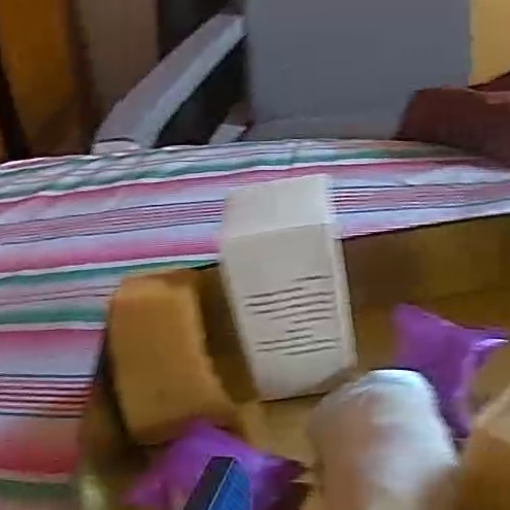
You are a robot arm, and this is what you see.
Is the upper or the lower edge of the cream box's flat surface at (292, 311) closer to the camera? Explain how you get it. Normal (right, down, forward): x=0.01, y=0.48, z=-0.88
Result: Upper.
